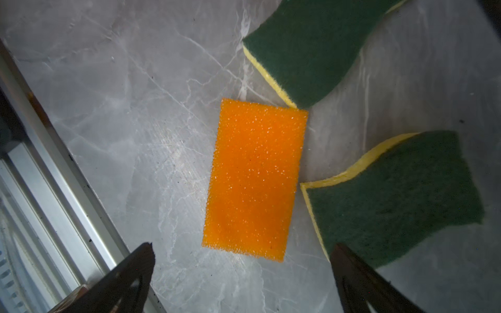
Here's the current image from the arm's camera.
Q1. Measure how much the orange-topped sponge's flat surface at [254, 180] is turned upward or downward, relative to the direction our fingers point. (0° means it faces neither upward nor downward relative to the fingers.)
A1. up by 24 deg

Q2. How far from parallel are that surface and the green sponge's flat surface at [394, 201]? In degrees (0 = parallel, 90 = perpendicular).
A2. 1 deg

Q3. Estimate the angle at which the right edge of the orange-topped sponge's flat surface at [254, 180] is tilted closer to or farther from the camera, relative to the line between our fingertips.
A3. closer by 5 deg

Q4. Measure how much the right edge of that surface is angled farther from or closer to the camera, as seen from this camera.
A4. closer by 1 deg

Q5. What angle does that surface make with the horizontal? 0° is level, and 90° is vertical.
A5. 2 deg

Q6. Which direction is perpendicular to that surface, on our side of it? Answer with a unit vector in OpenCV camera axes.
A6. x=-0.04, y=0.07, z=-1.00

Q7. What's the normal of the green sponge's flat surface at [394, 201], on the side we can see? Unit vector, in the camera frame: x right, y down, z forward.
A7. x=-0.05, y=0.07, z=-1.00

